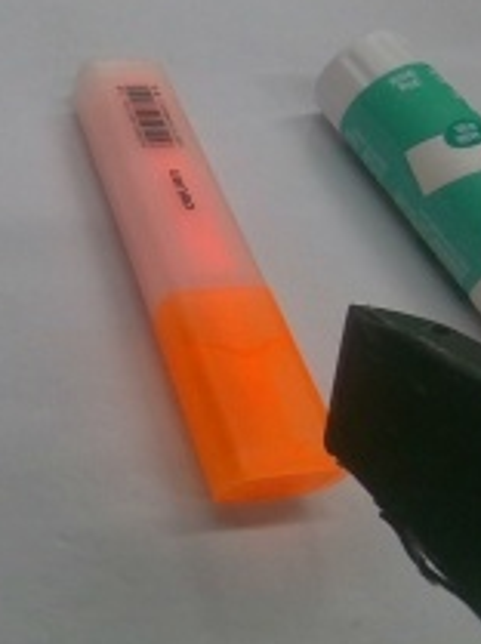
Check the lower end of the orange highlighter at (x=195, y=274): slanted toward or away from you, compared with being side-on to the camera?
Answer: toward me
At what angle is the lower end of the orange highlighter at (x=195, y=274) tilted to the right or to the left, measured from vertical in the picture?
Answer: to the right by 23 degrees
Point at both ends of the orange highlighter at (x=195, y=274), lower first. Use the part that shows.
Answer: (x=289, y=497) and (x=103, y=56)
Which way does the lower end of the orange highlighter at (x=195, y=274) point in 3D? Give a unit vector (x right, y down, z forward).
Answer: [0.34, 0.82, -0.47]
